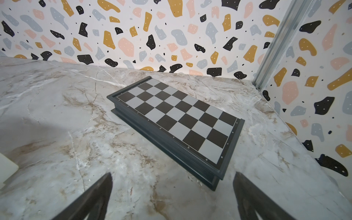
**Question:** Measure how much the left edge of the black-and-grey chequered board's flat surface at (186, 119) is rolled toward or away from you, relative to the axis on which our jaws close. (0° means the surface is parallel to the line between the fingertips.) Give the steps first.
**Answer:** Normal (right, down, forward): (0.08, -0.76, -0.64)
Line between the fingertips: (1.00, 0.01, 0.01)
Result: toward me by 4 degrees

